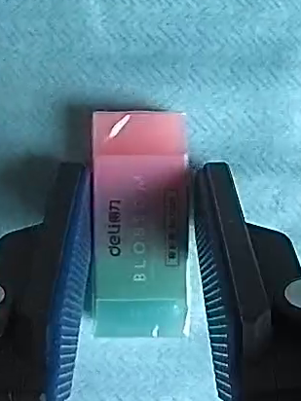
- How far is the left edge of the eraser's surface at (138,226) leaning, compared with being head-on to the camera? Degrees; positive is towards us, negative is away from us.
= -1
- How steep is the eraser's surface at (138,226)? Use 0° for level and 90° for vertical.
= 1 deg
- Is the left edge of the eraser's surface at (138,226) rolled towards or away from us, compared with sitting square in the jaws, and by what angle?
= 0 deg
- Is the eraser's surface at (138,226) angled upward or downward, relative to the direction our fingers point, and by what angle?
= upward by 27 deg
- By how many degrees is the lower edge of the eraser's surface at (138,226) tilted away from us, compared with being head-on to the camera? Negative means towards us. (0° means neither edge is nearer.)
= 7
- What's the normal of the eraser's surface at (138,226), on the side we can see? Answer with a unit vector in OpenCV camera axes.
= x=0.01, y=0.07, z=-1.00
